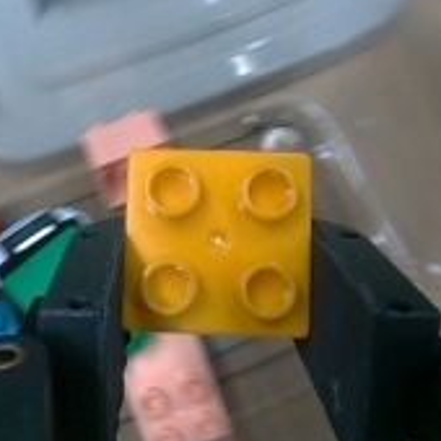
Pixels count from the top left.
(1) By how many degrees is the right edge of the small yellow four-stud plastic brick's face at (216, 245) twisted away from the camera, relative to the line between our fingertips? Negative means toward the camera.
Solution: -3
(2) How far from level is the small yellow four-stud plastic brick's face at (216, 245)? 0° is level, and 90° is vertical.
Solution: 14°.
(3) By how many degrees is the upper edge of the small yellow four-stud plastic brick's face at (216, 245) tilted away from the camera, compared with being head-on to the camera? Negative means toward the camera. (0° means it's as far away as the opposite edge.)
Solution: 1
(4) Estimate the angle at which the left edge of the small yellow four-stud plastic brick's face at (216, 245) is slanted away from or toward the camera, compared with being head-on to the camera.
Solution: Toward by 4°.
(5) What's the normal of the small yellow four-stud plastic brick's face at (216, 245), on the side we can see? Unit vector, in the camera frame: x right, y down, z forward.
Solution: [0.07, -0.06, -1.00]
